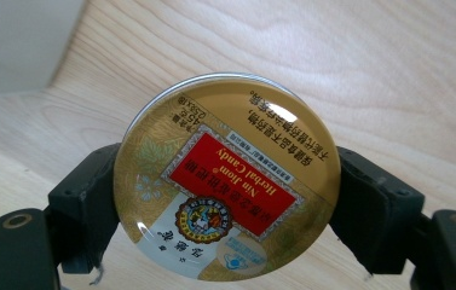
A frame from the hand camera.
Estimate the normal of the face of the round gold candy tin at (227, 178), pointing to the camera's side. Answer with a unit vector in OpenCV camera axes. (0.09, 0.26, -0.96)
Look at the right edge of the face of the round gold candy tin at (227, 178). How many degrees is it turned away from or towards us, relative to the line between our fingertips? 1° towards
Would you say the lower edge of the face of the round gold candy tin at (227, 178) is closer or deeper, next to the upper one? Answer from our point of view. Deeper
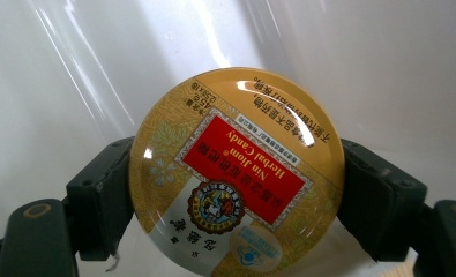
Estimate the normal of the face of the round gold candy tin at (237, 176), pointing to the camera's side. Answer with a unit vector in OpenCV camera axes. (0.07, 0.12, -0.99)
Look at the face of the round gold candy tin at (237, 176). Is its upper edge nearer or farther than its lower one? Nearer
